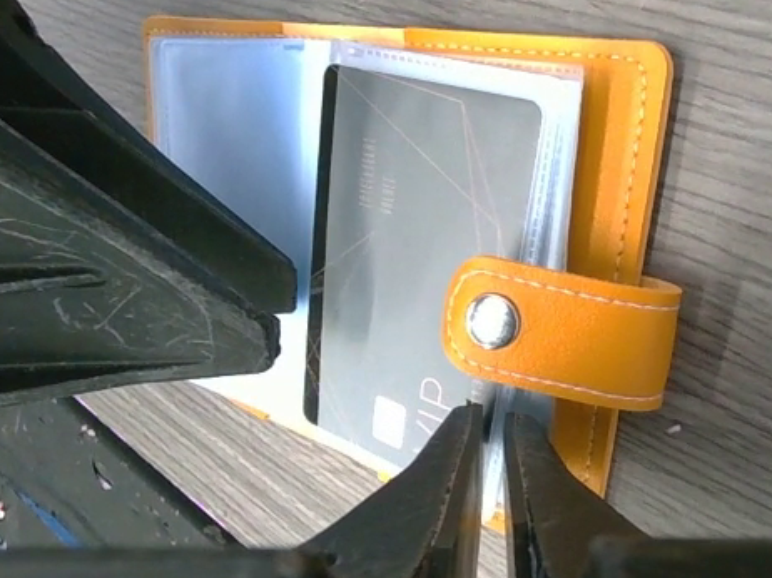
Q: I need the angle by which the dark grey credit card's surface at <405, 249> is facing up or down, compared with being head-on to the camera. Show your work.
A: Normal (right, down, forward): (-0.68, 0.15, -0.72)
Result: down by 8 deg
